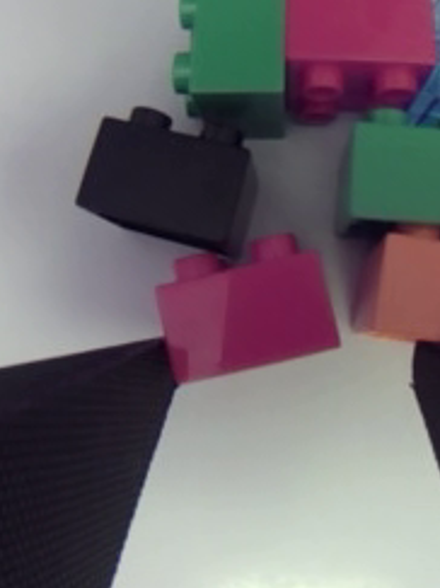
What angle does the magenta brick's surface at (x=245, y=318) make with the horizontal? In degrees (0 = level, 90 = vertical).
2 degrees.
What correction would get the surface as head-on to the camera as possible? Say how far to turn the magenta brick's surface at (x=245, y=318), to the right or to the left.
Turn it 6 degrees right.
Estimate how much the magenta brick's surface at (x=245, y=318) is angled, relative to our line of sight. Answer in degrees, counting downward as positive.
3
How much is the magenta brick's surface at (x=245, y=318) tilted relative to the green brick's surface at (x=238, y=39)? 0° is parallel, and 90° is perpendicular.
1 degree.
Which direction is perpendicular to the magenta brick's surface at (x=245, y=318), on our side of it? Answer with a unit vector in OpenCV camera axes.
x=-0.15, y=0.01, z=-0.99
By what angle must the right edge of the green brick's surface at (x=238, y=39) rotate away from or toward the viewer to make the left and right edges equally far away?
Turn it 7 degrees away from the viewer.
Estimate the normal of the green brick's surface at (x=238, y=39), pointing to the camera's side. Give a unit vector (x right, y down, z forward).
x=-0.14, y=0.00, z=-0.99
